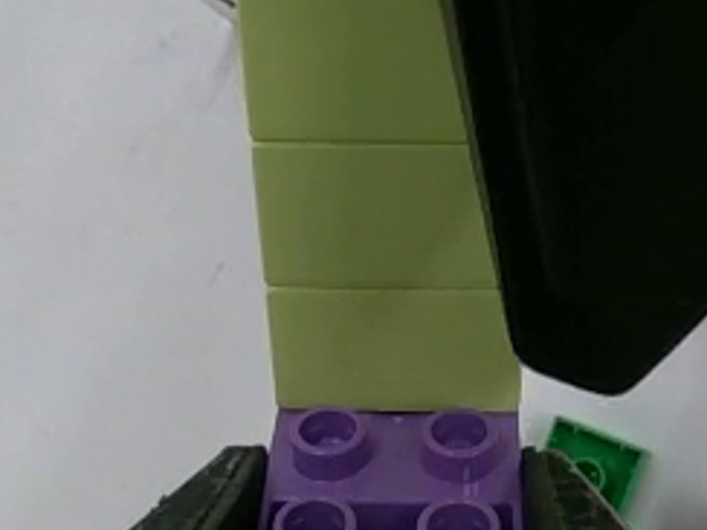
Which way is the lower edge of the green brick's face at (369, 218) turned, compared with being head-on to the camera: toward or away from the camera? away from the camera
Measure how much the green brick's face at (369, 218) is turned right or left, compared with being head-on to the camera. 6° left
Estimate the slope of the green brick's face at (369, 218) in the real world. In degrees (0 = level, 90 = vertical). 44°
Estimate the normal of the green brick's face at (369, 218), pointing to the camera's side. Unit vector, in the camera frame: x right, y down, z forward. x=-0.10, y=0.53, z=-0.84
